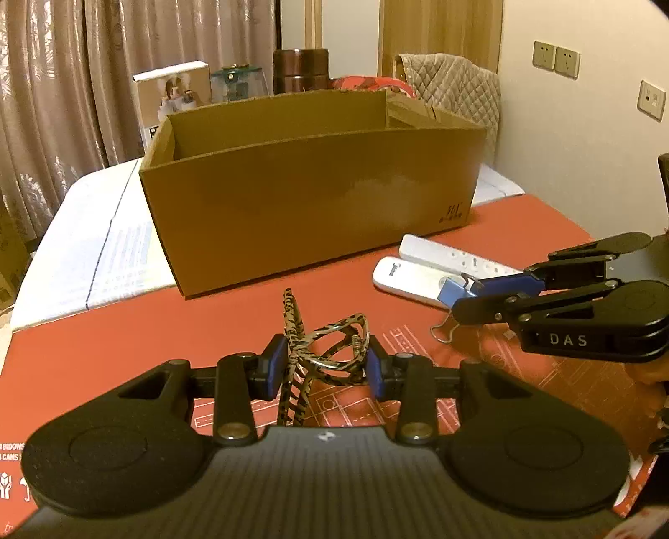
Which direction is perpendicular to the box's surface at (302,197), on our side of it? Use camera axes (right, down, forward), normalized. x=0.39, y=0.63, z=-0.67
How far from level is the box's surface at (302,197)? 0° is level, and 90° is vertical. 90°.
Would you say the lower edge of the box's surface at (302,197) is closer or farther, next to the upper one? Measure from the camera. Farther.
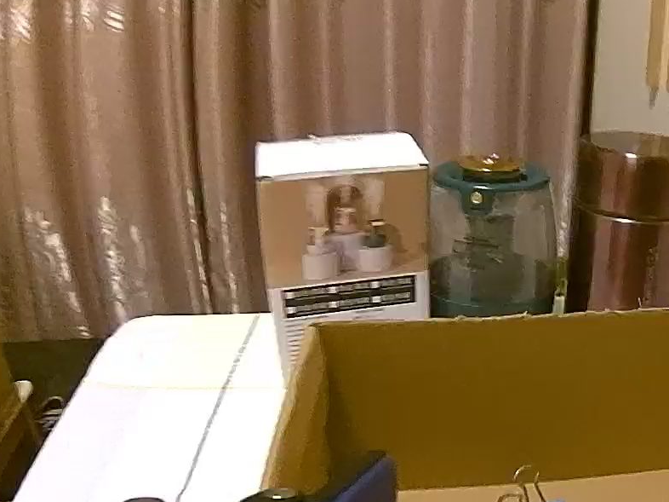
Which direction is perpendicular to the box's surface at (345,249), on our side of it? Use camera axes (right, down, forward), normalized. x=0.10, y=0.35, z=-0.93
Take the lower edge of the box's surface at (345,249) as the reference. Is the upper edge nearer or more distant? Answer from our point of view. Nearer.
